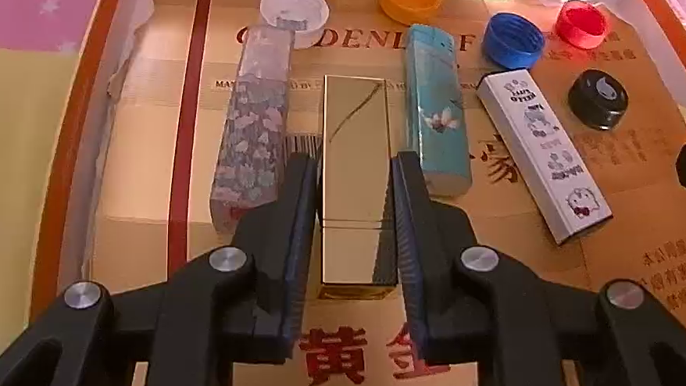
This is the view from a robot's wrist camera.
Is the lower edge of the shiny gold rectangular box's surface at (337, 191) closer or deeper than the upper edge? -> Closer.
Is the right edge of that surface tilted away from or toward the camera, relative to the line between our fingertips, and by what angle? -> 6° away from the camera.
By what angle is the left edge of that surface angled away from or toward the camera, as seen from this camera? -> 5° toward the camera.
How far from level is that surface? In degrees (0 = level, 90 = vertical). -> 5°.
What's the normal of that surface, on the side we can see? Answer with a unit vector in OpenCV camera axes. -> x=0.09, y=-0.40, z=-0.91
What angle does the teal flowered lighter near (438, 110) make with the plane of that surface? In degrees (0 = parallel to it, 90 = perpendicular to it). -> 7°.
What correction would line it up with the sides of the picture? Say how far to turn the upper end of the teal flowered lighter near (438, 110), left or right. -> Turn it 6° right.
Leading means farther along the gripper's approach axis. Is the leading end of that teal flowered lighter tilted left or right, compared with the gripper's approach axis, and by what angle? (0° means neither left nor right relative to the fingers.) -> 3° right.
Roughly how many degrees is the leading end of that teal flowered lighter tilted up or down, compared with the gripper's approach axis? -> 26° up.
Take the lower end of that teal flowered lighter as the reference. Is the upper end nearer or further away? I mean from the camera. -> Further away.
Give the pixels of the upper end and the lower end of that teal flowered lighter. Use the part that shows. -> (428, 21) and (445, 198)
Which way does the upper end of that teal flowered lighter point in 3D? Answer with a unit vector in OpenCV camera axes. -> x=0.06, y=-0.86, z=0.51
